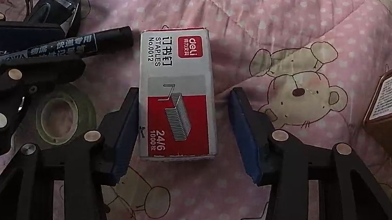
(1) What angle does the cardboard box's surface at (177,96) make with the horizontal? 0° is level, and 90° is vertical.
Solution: 4 degrees
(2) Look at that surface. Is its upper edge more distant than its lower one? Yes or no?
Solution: Yes
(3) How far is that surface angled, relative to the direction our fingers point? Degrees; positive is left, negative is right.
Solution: 0
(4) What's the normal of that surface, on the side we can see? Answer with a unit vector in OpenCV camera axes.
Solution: [0.05, -0.14, -0.99]
